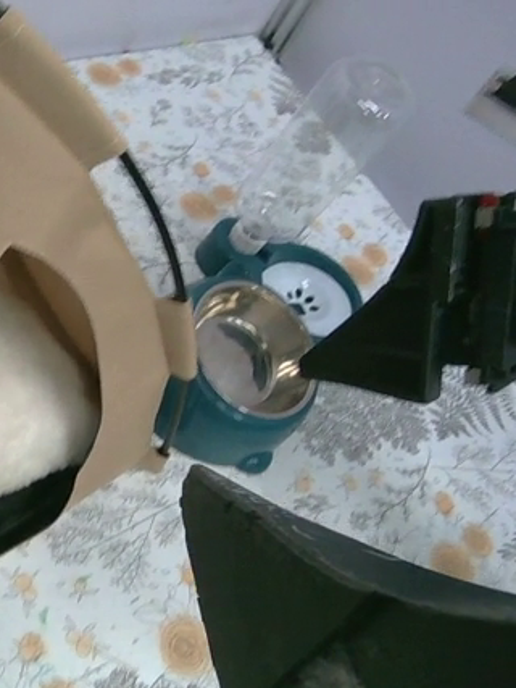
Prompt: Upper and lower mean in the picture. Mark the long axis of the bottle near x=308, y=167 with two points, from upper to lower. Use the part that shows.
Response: x=391, y=68 and x=238, y=251

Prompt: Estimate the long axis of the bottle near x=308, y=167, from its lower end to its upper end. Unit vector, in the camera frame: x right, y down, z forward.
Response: (0.46, -0.43, -0.78)

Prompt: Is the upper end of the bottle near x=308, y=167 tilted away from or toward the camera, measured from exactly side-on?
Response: Toward.

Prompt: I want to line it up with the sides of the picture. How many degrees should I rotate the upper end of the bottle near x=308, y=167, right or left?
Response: Turn it 40 deg left.

